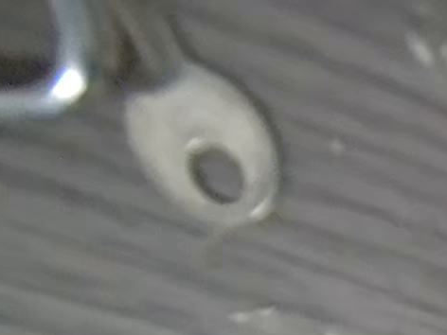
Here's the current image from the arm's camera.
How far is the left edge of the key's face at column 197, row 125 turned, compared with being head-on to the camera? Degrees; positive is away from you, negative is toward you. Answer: 29
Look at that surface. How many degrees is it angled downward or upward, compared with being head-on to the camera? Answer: Downward by 4 deg
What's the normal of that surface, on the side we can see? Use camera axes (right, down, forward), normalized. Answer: [-0.46, 0.09, -0.88]
